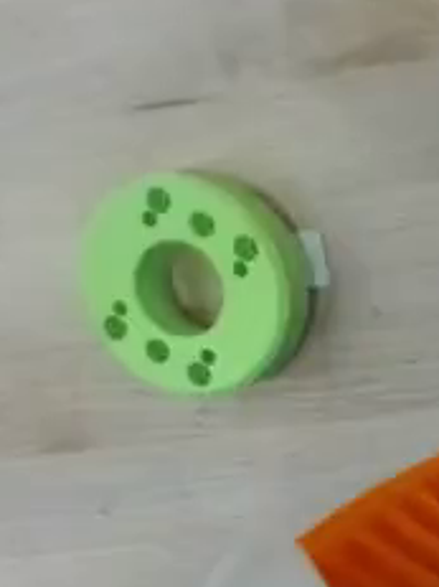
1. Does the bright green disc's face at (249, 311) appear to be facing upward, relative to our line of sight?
No
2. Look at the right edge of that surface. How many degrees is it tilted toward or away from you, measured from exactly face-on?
34° toward me
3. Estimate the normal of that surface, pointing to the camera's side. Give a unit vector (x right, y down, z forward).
x=-0.57, y=0.13, z=-0.81
